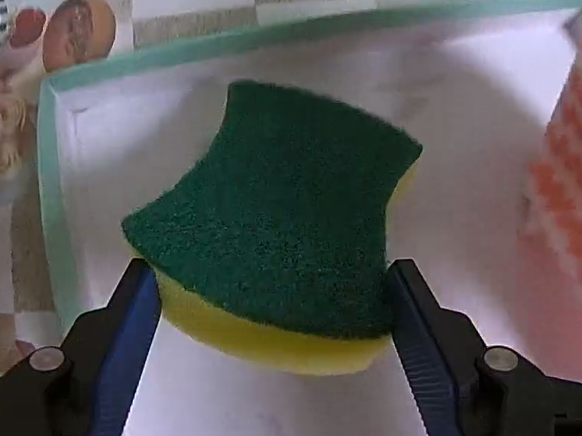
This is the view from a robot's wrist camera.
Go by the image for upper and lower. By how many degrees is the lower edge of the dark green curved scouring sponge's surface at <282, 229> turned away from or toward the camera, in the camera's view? 40 degrees toward the camera
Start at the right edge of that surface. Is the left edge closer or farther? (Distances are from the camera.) closer
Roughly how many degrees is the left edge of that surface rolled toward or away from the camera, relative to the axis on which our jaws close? 8 degrees toward the camera
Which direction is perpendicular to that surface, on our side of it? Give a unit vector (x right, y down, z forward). (0.18, -0.65, -0.74)
